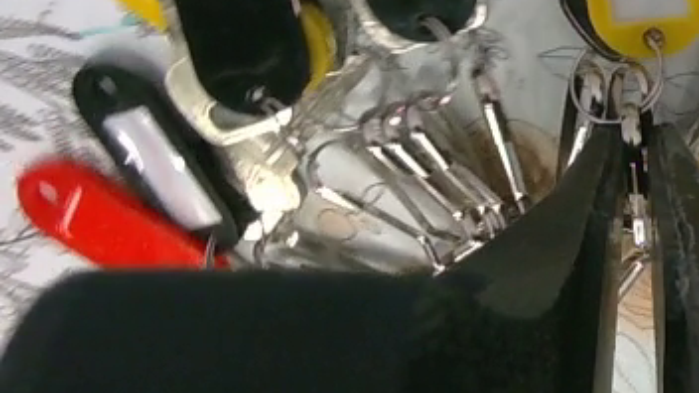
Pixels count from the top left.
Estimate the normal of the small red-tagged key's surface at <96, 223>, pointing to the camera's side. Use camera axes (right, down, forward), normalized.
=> [-0.39, 0.43, -0.82]
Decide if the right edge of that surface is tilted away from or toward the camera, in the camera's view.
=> Toward
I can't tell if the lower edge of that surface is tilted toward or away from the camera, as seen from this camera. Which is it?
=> Away
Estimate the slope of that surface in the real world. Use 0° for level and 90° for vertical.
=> 8 degrees
